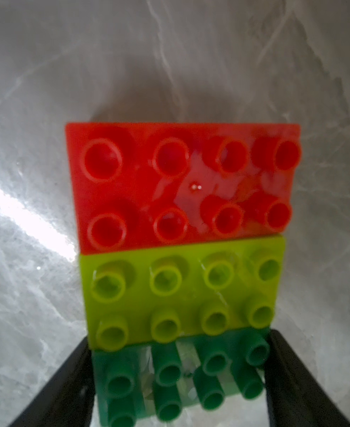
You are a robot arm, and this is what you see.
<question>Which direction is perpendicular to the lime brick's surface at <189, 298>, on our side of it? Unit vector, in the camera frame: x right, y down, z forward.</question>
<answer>(0.19, 0.30, -0.93)</answer>
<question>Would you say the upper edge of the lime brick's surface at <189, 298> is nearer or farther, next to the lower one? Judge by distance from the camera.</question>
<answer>nearer</answer>
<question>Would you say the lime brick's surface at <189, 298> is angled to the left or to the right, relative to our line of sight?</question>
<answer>right</answer>
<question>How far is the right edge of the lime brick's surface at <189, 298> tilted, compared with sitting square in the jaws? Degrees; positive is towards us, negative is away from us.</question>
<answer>-10</answer>
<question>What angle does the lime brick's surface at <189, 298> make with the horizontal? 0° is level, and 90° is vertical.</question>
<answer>1 degree</answer>
